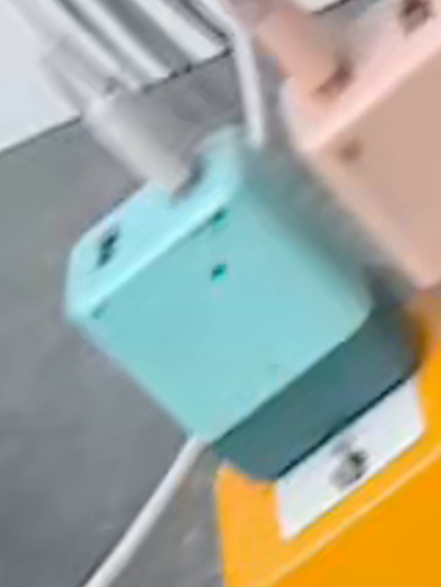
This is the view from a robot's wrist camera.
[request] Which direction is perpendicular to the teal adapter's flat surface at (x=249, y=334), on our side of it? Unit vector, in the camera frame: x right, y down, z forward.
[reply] [-0.04, 0.48, -0.88]
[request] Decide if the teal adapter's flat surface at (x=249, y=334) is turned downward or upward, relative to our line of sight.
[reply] Down
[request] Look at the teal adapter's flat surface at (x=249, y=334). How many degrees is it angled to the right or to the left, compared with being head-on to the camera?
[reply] Left by 2 deg
